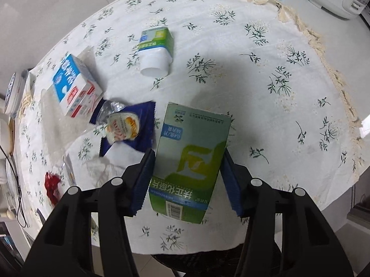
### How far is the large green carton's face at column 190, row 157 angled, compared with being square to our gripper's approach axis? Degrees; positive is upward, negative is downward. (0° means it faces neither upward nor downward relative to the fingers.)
24

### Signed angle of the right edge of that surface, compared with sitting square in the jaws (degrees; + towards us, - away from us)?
10

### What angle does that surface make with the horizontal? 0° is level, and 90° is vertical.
3°

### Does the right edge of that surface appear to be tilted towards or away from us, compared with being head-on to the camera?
towards

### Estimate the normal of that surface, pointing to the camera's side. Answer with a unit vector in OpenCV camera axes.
[-0.19, 0.00, -0.98]

